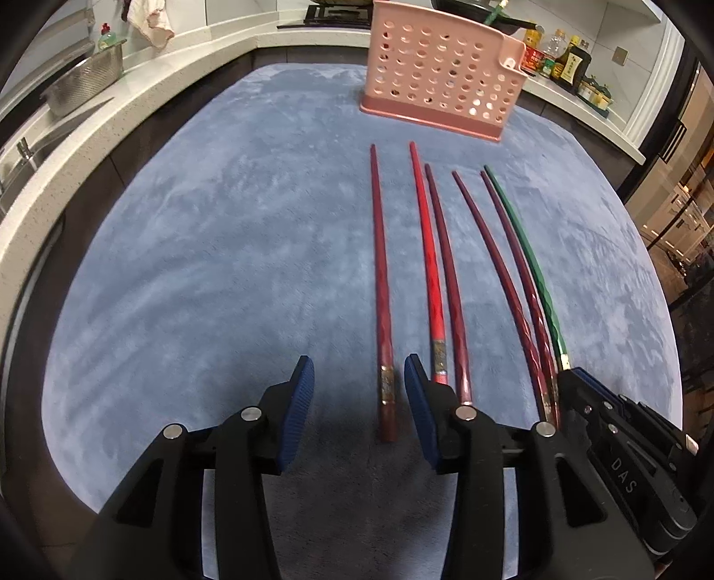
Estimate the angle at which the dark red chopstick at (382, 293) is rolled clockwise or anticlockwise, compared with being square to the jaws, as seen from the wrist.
0 degrees.

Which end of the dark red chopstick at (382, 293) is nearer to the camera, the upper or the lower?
Lower.

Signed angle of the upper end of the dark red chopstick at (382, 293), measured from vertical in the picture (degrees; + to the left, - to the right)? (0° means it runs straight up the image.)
3

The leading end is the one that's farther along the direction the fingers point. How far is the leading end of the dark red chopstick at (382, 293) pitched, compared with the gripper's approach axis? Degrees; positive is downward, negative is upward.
-47

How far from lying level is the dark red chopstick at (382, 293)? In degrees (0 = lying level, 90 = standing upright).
0 degrees.

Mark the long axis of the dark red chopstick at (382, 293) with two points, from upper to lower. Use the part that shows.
(372, 144) and (387, 442)

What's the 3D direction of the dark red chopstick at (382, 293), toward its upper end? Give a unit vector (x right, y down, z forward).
x=0.00, y=-0.88, z=0.47

